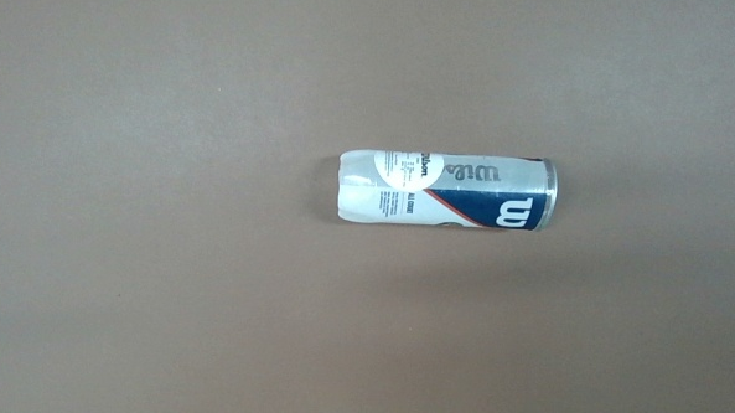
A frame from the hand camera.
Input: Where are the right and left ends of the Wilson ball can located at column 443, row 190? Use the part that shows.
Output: column 557, row 196 and column 337, row 186
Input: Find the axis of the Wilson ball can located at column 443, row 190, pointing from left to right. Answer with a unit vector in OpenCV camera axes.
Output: (1.00, 0.05, 0.03)
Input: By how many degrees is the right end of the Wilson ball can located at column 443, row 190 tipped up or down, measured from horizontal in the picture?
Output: 3 deg down
